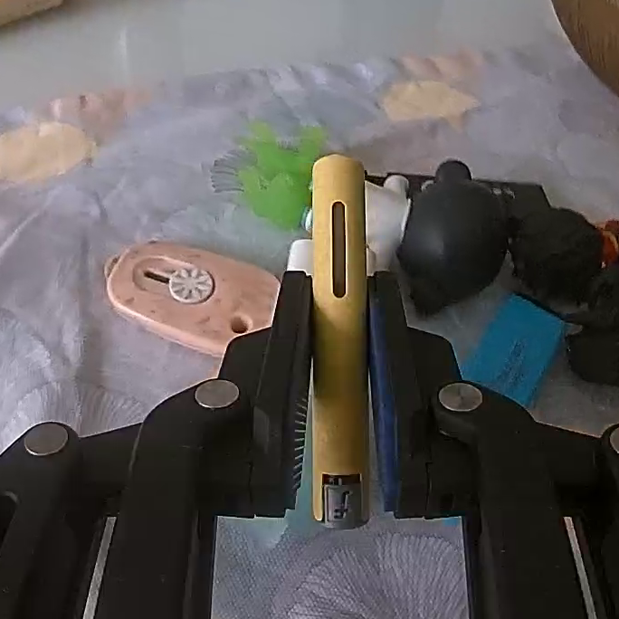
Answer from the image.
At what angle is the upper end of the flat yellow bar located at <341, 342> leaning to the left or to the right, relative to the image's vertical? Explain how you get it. Ends: upper <341, 154>; lower <339, 529>
Result: 0 deg.
